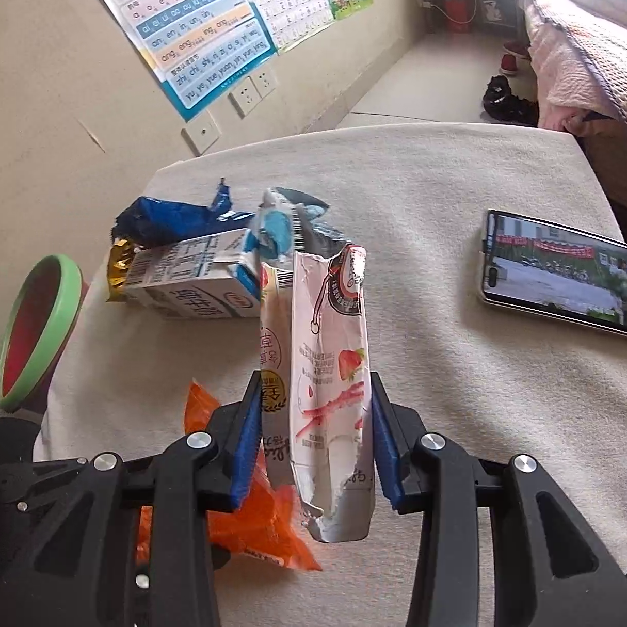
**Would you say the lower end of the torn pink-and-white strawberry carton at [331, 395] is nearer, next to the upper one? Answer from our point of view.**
Yes

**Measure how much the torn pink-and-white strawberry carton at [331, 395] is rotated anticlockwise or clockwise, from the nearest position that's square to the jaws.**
Anticlockwise by 1 degree

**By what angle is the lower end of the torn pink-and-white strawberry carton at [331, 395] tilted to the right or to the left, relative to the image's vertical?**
Right by 1 degree

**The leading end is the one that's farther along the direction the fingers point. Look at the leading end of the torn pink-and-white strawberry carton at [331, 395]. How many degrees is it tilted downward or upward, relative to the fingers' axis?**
Up by 52 degrees

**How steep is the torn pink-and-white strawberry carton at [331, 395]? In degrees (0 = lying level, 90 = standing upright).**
5 degrees

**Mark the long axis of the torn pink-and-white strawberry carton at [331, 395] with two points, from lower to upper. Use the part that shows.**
[332, 542] and [326, 246]

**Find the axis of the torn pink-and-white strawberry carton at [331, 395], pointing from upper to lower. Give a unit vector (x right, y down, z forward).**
(0.01, 0.93, -0.38)

